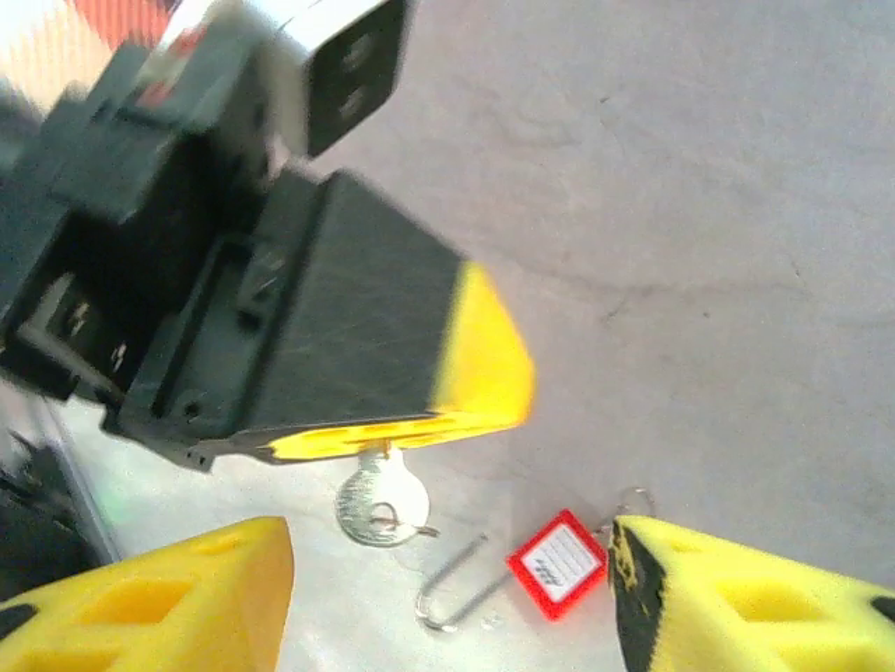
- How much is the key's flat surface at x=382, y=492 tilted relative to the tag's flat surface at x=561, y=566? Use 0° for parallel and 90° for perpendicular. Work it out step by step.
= Normal (right, down, forward): [0.14, -0.27, -0.95]
Other normal: [-0.30, -0.43, -0.85]
Result: 28°
